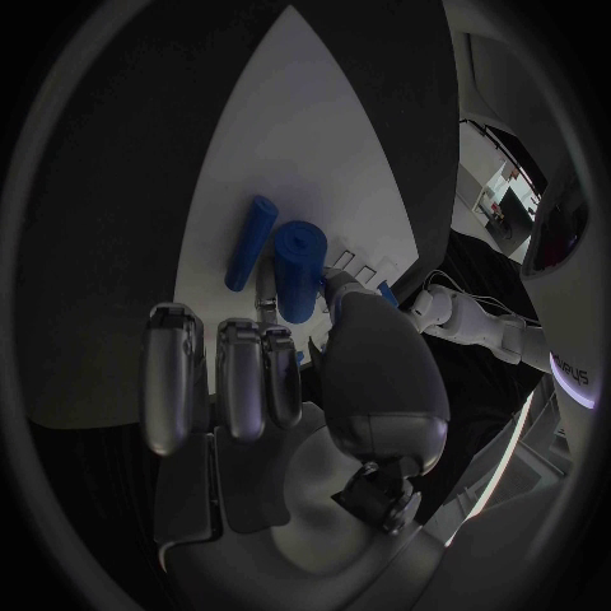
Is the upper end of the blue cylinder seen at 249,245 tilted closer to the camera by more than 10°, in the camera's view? Yes
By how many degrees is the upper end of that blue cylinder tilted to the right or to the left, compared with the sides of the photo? To the right by 22°
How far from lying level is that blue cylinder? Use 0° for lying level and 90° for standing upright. 0°
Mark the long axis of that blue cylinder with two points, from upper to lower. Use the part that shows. 269,200 and 232,290
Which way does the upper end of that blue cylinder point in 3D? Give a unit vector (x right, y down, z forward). x=0.57, y=-0.61, z=-0.55
